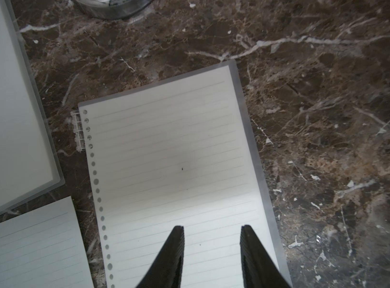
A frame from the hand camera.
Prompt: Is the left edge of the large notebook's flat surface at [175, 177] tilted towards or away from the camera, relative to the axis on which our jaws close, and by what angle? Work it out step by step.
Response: Normal (right, down, forward): x=-0.17, y=-0.08, z=-0.98
Line between the fingertips: x=0.99, y=0.00, z=-0.10
Result: away by 4°

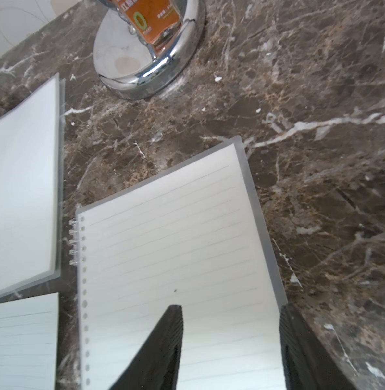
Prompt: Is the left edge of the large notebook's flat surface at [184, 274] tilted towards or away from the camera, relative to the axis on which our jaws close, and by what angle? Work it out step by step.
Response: Normal (right, down, forward): x=-0.51, y=-0.23, z=-0.83
Line between the fingertips: x=0.99, y=0.00, z=-0.17
Result: away by 21°

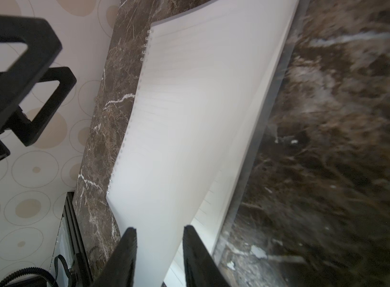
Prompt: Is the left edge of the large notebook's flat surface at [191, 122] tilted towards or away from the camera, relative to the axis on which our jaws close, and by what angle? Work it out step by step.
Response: Normal (right, down, forward): x=-0.60, y=-0.16, z=-0.78
Line between the fingertips: x=0.98, y=0.01, z=0.21
Result: away by 49°

